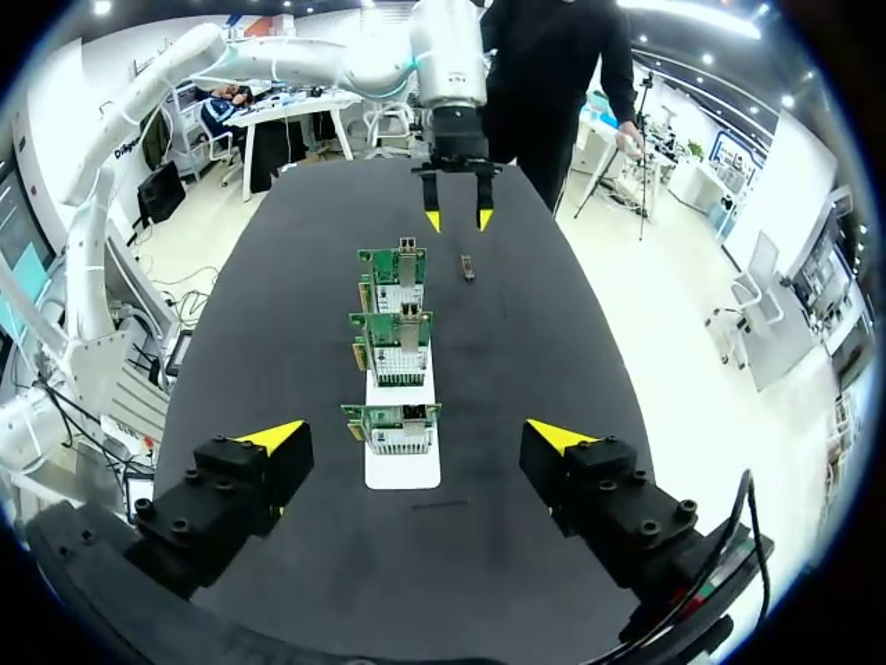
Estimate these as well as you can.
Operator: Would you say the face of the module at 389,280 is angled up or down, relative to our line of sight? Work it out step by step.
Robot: Normal (right, down, forward): [0.03, 0.80, -0.60]
Result: down
